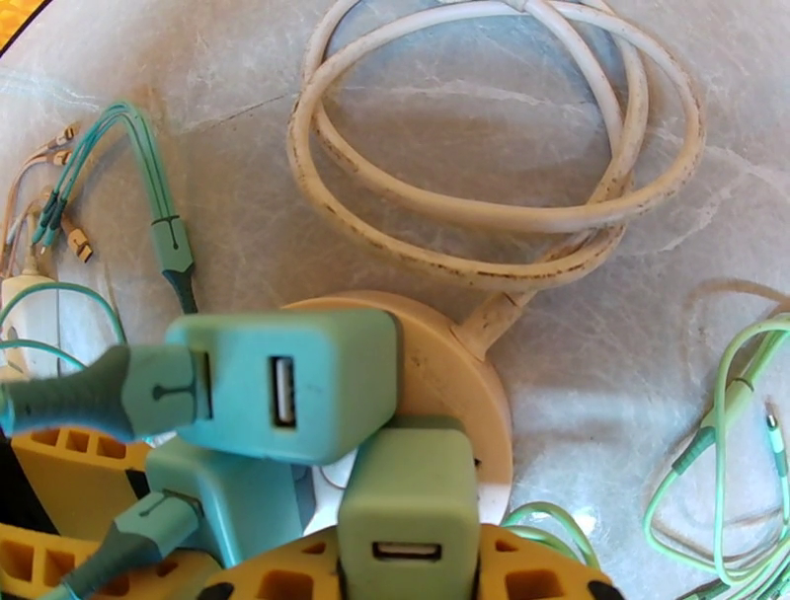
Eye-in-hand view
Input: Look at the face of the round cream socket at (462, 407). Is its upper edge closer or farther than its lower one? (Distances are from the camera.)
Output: closer
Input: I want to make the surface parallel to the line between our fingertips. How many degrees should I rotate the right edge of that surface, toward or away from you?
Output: turn it away from me by 6°
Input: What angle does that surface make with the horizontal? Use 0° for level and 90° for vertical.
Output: 6°
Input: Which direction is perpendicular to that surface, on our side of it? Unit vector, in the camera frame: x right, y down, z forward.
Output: (-0.13, 0.10, -0.99)
